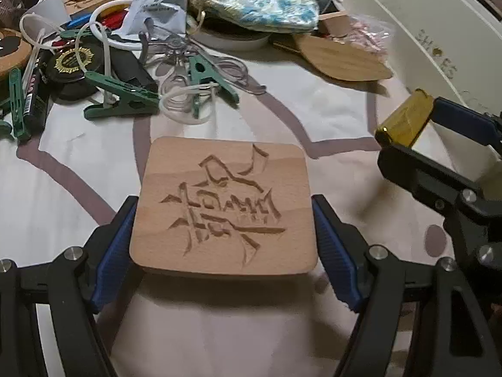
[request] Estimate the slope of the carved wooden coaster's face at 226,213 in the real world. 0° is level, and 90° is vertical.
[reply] 6°
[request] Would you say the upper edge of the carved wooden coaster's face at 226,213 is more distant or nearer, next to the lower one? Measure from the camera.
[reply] more distant
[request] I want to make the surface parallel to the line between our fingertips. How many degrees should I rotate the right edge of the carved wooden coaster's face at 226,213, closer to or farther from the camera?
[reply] turn it closer to the camera by 3°
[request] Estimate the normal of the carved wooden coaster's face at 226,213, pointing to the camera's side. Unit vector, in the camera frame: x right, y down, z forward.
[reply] [0.15, -0.47, -0.87]
